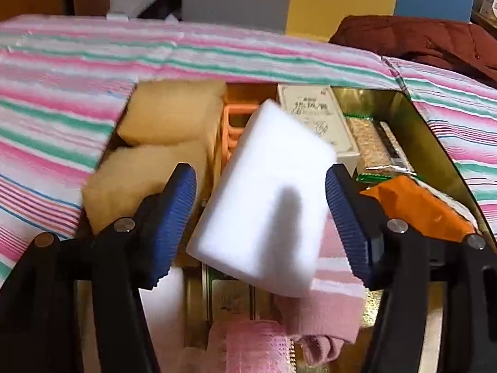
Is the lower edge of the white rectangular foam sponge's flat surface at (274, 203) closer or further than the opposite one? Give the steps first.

Normal (right, down, forward): (0.43, -0.29, -0.85)
Result: Closer.

